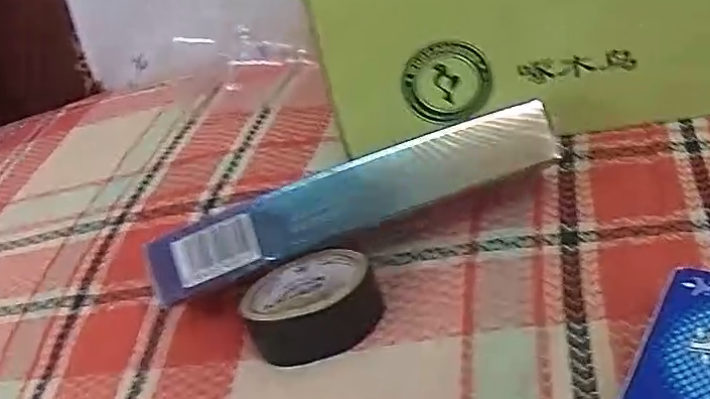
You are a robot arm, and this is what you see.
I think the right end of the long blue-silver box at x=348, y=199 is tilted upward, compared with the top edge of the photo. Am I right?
Yep
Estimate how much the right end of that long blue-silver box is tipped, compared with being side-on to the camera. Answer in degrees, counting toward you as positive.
1
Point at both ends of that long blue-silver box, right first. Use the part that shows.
x=553, y=124 and x=151, y=284
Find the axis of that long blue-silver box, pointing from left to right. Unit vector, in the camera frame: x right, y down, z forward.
(0.94, -0.35, -0.01)
